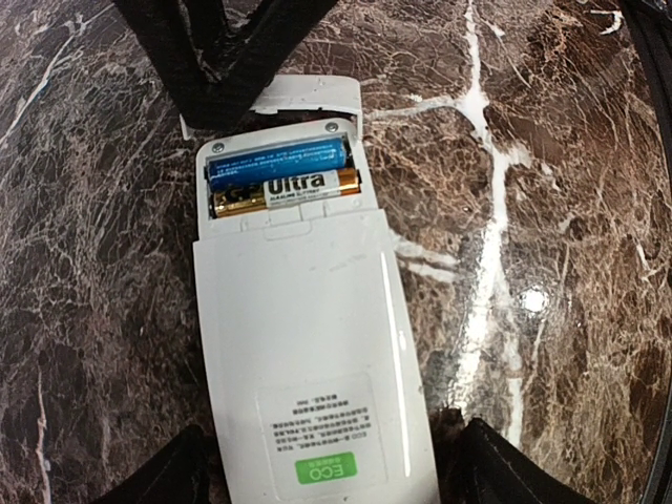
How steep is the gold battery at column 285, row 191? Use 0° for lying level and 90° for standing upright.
0 degrees
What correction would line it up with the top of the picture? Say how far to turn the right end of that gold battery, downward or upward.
turn it downward by 10 degrees
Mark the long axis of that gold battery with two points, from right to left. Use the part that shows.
column 359, row 180 and column 212, row 205
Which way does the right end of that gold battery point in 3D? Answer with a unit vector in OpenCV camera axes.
[0.99, -0.16, 0.04]
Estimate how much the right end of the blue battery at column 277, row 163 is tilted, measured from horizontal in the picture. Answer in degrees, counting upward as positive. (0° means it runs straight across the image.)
11
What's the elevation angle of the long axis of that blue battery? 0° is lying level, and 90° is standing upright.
0 degrees
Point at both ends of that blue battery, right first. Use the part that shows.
column 346, row 151 and column 208, row 177
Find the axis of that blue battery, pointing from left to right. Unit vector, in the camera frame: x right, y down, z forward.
[0.98, -0.18, 0.05]
